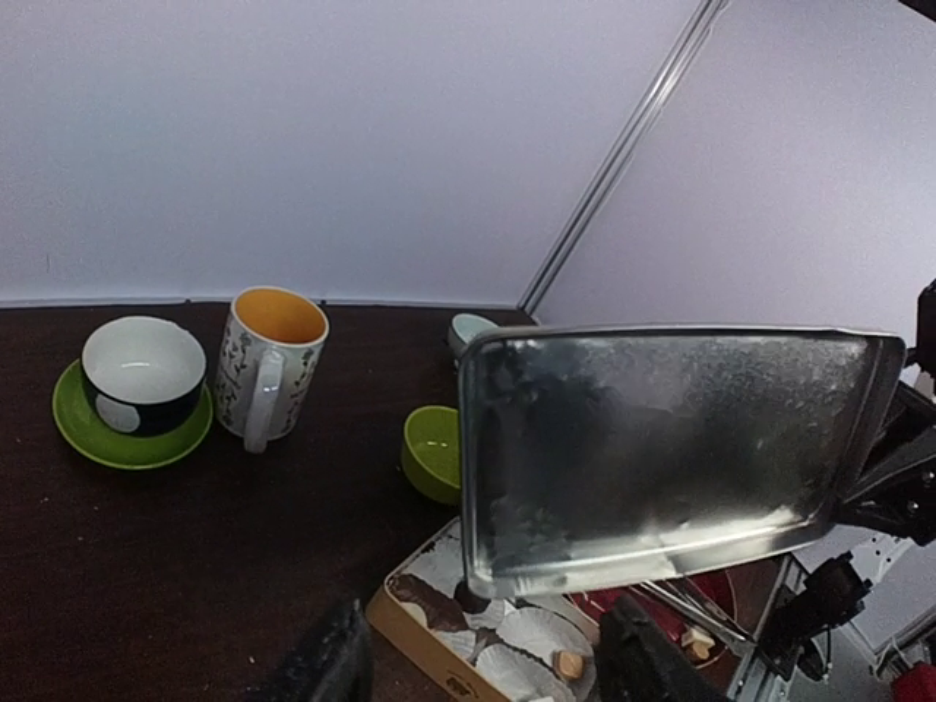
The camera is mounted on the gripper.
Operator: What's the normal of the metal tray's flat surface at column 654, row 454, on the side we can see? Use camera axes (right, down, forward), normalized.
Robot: x=0.06, y=0.37, z=-0.93
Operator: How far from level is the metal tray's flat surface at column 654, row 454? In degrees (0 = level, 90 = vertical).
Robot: 81 deg
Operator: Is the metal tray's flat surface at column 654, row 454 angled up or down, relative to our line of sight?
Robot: down
